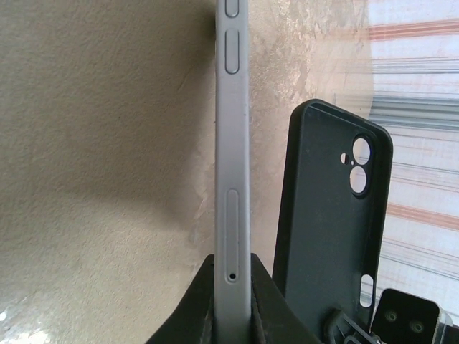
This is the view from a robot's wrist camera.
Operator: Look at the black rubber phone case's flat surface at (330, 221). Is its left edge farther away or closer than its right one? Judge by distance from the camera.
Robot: Closer
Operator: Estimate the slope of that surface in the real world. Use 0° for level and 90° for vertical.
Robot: 29°
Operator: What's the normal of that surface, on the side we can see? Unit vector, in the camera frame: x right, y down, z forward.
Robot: (0.52, 0.01, -0.86)
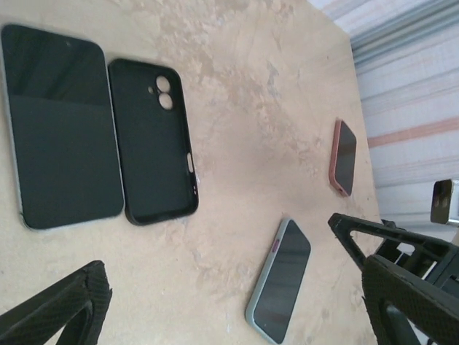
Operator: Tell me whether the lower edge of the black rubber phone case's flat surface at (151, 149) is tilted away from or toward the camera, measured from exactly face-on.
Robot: Toward
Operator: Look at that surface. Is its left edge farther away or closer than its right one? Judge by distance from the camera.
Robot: Closer
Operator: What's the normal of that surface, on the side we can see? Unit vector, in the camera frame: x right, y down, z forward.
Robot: (0.71, -0.16, -0.68)
